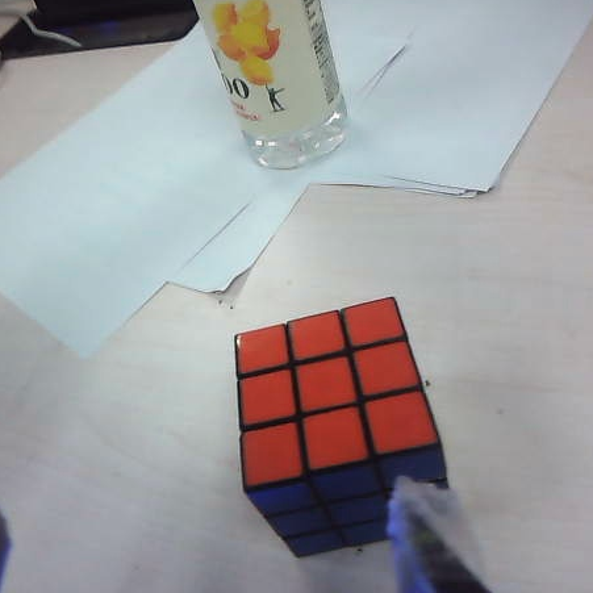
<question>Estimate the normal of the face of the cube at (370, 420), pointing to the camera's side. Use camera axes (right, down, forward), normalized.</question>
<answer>(-0.23, -0.63, -0.74)</answer>
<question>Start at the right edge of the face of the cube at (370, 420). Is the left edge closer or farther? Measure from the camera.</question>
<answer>farther</answer>
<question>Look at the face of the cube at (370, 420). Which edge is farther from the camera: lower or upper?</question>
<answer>upper</answer>
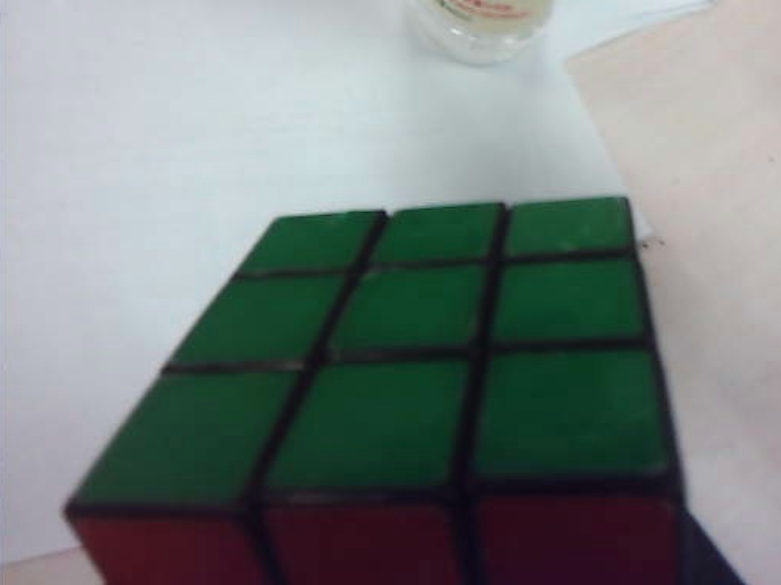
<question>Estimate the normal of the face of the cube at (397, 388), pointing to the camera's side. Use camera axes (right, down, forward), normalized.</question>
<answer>(-0.22, -0.83, -0.51)</answer>
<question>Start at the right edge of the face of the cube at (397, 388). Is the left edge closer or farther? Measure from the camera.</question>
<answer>farther</answer>
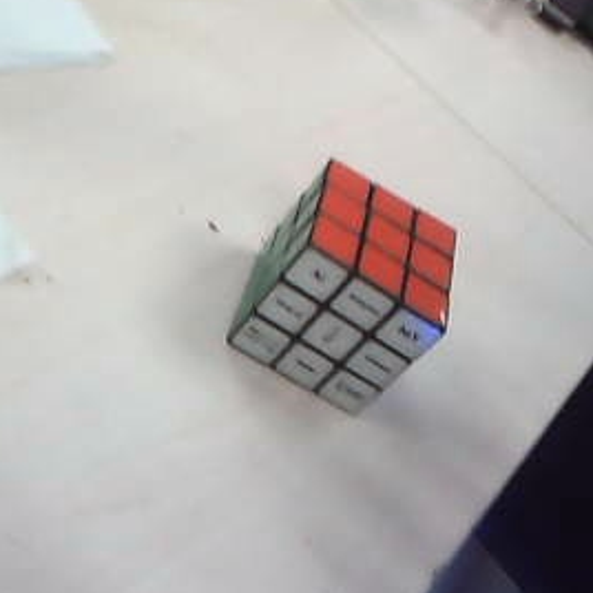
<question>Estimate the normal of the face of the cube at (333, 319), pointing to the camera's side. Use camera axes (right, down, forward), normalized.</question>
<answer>(-0.19, 0.64, -0.74)</answer>
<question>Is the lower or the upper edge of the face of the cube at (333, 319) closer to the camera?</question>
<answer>upper</answer>
